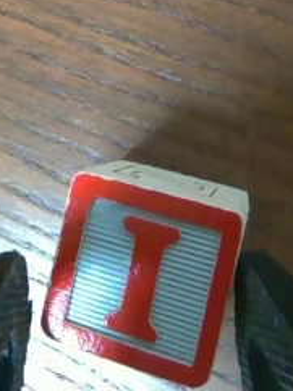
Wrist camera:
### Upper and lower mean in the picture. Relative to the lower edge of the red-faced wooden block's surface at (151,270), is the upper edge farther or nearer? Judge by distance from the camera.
nearer

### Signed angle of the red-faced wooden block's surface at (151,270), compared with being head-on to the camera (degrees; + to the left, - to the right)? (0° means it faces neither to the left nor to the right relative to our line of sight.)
8

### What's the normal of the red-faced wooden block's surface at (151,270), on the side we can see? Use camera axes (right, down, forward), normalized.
x=-0.15, y=0.08, z=-0.99

